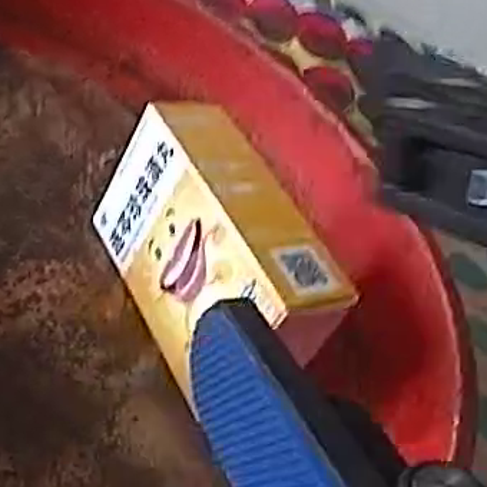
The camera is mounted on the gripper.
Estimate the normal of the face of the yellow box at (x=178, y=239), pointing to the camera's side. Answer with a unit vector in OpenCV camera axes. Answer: (-0.75, 0.05, -0.66)
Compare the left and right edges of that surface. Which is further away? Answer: left
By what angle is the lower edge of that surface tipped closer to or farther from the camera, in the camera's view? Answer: 4° farther
